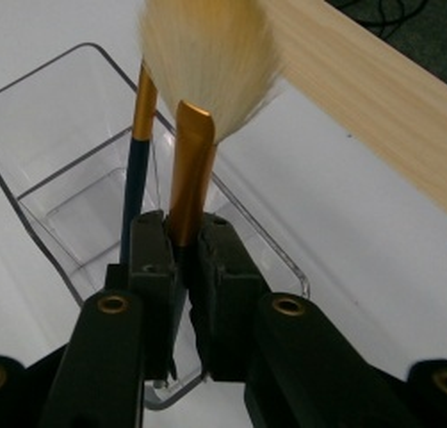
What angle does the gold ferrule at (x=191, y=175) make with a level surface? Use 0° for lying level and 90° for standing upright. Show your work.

Ends: lower (x=183, y=246); upper (x=199, y=101)
Axis, upper to lower (right, down, forward): [-0.14, 0.86, 0.50]
Up: [0.09, -0.39, -0.92]
Result: 53°.

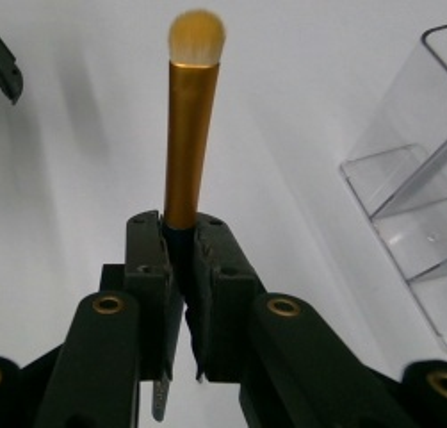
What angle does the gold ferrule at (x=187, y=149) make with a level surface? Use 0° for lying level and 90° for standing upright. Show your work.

Ends: upper (x=195, y=63); lower (x=180, y=229)
Axis, lower to upper (right, down, forward): [0.14, -0.76, -0.63]
Up: [0.08, -0.43, -0.90]
Result: 65°.

